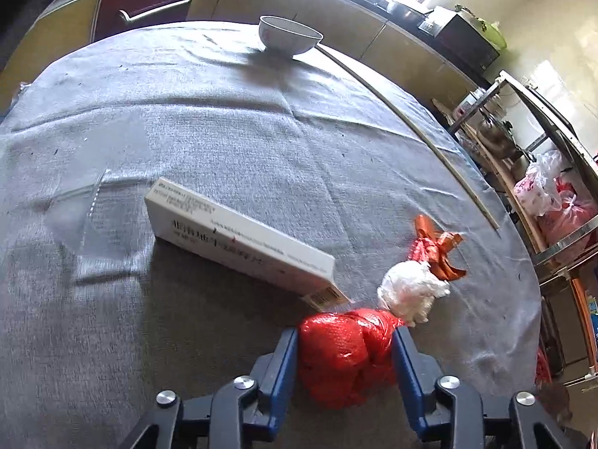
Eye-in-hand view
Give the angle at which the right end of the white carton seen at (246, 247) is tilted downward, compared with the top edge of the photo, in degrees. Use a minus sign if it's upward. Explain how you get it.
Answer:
Ends: right (351, 295); left (145, 196)
Result: 26
